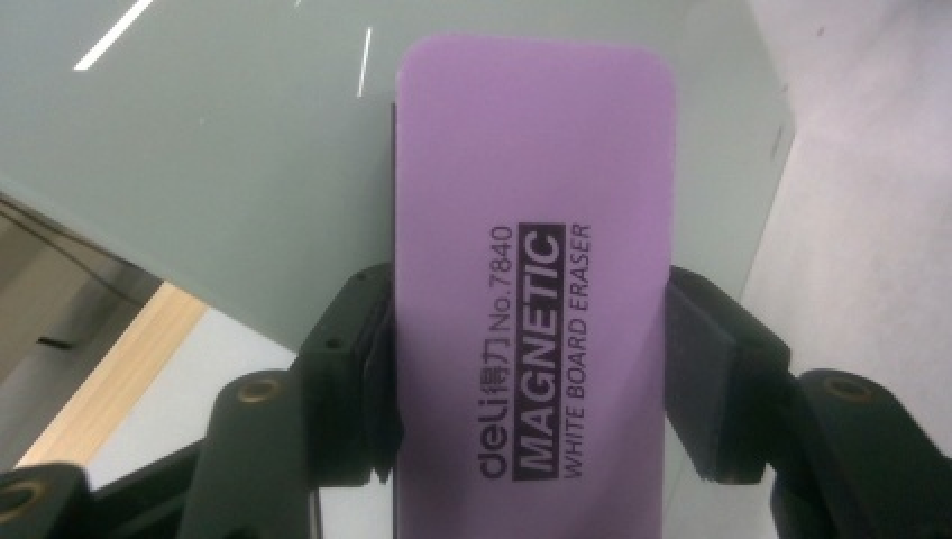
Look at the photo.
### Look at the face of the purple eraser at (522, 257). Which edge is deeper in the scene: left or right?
right

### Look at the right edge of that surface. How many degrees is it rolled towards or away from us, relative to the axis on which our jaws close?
away by 5 deg

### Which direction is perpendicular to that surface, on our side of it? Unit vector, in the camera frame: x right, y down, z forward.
x=0.09, y=0.00, z=-1.00

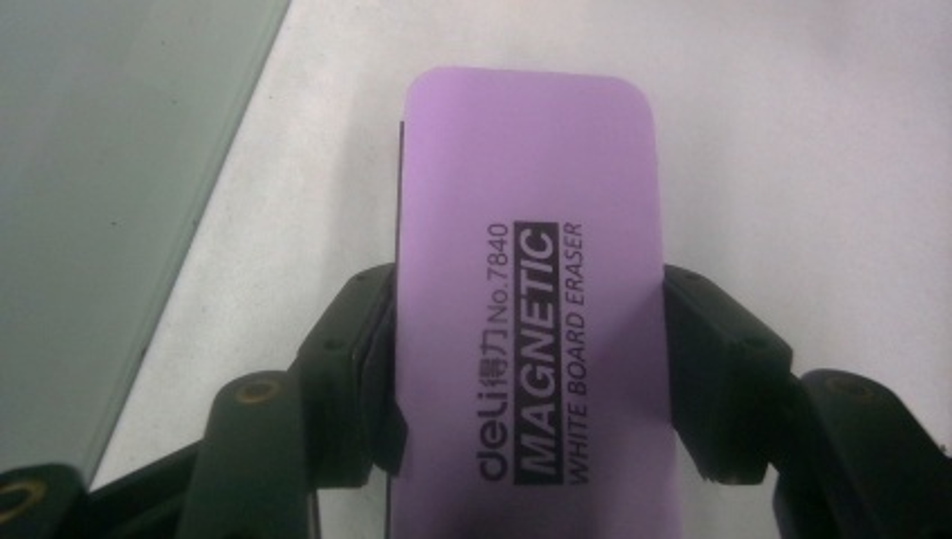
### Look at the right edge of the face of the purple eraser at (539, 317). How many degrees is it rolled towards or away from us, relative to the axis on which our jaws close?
away by 6 deg

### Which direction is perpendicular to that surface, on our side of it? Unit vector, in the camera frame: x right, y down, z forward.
x=0.11, y=-0.18, z=-0.98

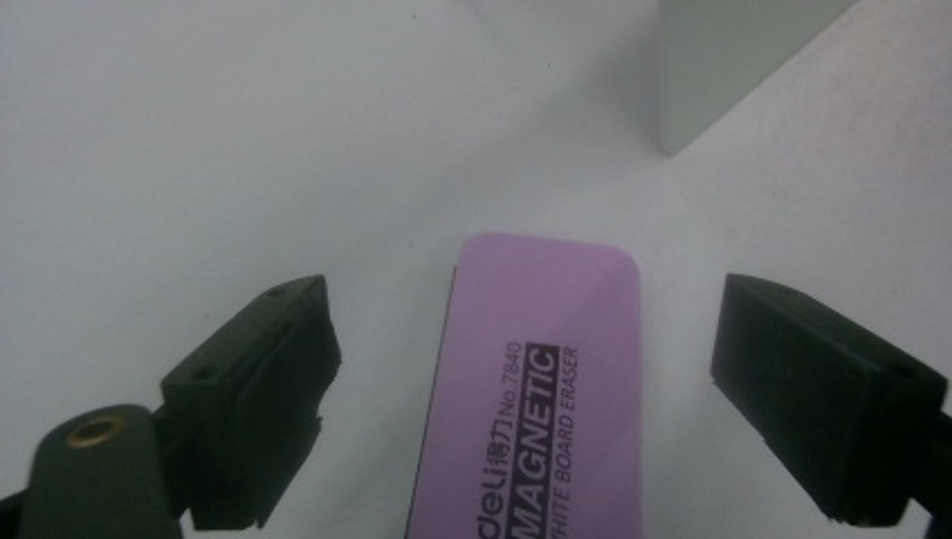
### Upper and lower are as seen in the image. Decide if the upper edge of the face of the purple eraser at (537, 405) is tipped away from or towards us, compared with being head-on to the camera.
away

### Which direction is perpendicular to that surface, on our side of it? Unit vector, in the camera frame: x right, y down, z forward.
x=0.02, y=-0.45, z=-0.90

